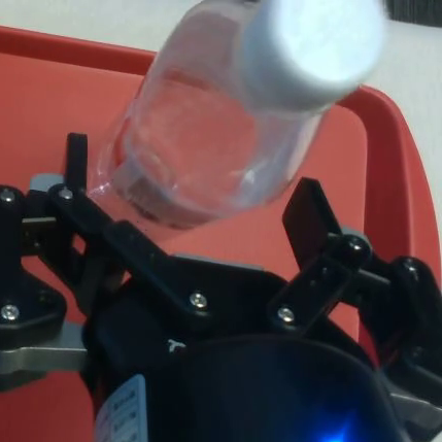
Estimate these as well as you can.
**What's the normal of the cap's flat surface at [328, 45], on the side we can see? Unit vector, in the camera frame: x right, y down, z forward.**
(0.35, -0.10, -0.93)

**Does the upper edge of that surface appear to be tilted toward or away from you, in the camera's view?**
away

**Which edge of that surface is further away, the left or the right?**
right

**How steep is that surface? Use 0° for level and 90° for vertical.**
2°

